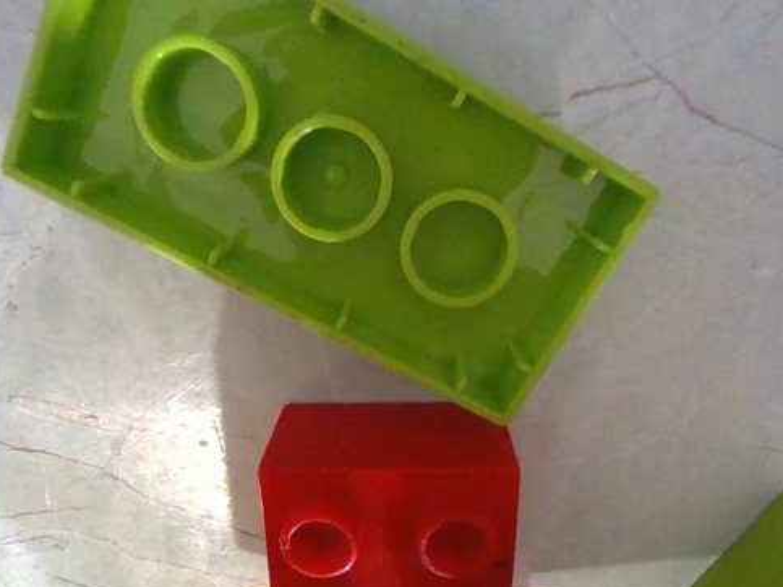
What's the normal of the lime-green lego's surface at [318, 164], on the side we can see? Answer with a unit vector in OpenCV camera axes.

x=-0.05, y=0.25, z=-0.97

